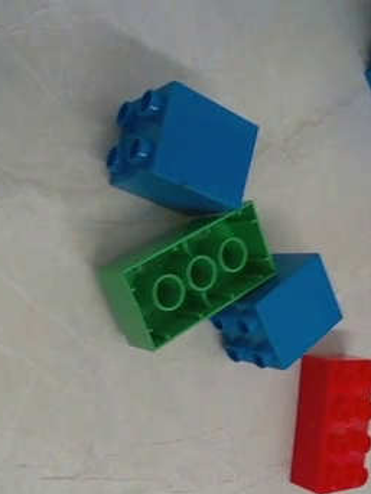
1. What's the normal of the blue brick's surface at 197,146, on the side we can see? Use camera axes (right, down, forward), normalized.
(0.54, -0.02, -0.84)
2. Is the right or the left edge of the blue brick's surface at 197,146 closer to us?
the left edge
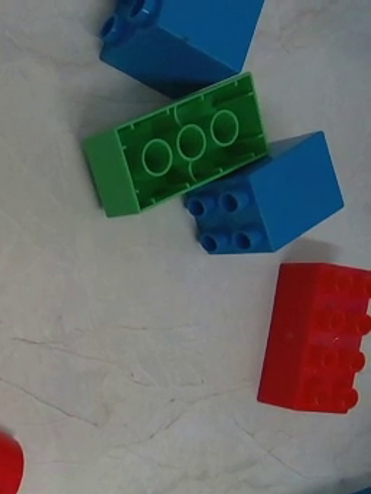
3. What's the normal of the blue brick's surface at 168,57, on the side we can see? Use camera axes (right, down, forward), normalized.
(-0.25, 0.93, -0.28)
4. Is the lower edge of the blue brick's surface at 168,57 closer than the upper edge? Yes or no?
no
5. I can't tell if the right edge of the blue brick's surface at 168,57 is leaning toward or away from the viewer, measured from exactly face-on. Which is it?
toward the viewer
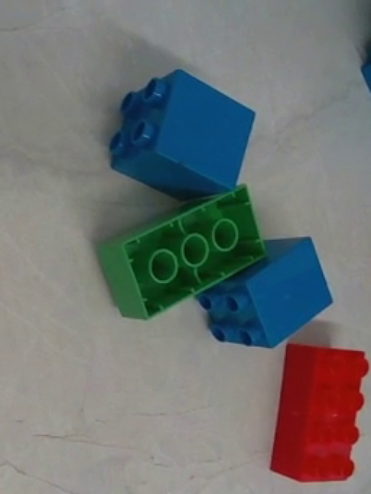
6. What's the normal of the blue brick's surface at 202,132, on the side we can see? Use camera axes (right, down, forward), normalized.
(0.59, -0.04, -0.81)
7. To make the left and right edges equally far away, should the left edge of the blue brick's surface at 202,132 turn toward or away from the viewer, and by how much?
turn it away from the viewer by 38 degrees
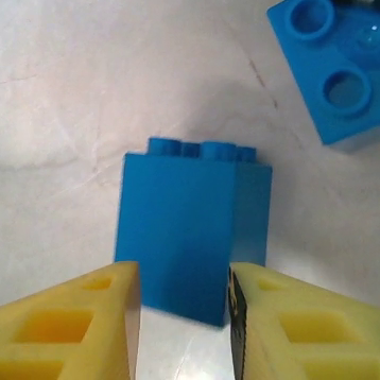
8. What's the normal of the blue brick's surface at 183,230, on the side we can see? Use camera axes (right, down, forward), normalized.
(-0.44, 0.00, -0.90)
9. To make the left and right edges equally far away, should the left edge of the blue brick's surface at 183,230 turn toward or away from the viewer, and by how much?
turn it toward the viewer by 27 degrees
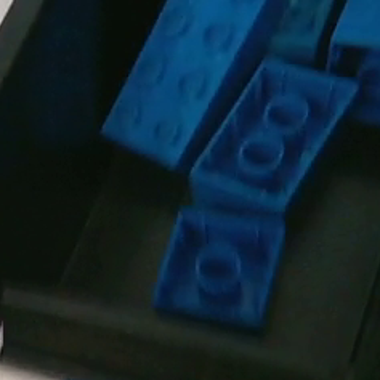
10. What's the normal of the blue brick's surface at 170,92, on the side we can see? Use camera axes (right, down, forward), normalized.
(-0.26, -0.27, -0.93)
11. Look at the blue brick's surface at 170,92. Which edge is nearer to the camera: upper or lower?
the lower edge
